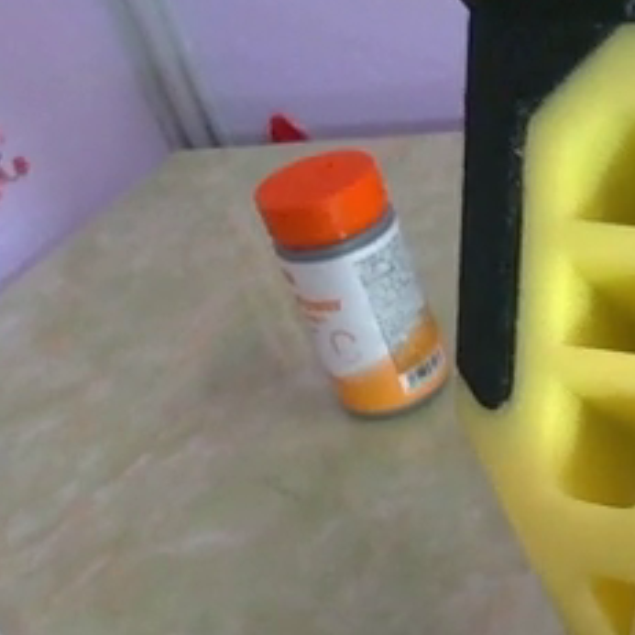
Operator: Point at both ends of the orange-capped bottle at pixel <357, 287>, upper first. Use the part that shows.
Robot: <304, 158> and <407, 409>
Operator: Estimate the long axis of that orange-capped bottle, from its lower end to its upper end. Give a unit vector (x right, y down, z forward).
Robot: x=-0.35, y=-0.83, z=-0.44
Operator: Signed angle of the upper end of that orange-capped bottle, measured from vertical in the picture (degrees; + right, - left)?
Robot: -22
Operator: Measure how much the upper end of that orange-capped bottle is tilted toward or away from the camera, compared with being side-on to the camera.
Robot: 26 degrees toward
